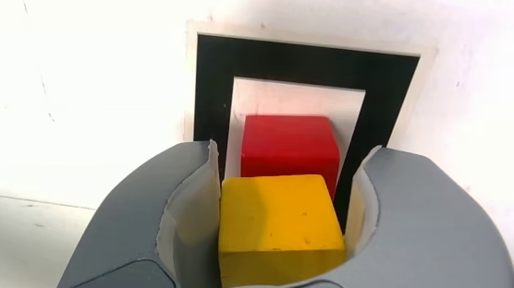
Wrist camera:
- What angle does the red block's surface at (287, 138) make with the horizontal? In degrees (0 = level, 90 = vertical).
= 88°.
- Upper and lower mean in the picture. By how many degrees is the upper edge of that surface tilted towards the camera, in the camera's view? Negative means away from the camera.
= -60
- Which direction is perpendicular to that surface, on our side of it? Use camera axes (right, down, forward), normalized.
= [0.02, -0.86, -0.51]
